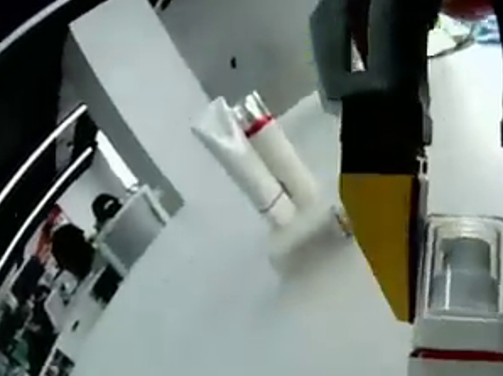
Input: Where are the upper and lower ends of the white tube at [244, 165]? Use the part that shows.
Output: [202, 108] and [289, 222]
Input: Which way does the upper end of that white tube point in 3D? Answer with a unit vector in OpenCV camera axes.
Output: [-0.63, -0.75, -0.20]
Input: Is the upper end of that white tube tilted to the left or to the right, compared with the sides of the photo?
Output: Left.
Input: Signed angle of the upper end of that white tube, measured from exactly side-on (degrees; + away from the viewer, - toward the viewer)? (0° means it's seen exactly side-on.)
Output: -8
